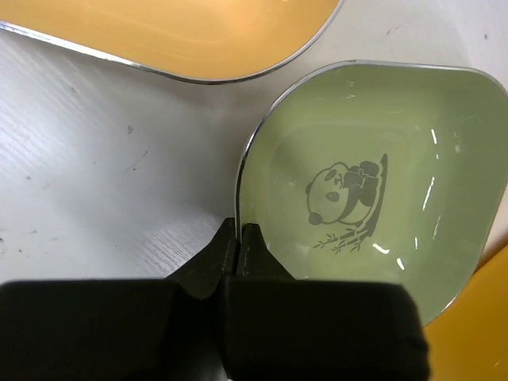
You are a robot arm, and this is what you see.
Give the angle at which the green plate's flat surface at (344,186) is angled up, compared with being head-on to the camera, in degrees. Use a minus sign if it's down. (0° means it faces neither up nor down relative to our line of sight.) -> -24
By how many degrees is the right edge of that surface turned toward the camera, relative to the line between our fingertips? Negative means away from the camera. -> -16
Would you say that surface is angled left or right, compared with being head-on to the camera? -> Right.
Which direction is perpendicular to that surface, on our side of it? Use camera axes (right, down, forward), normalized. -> [0.27, 0.37, -0.89]
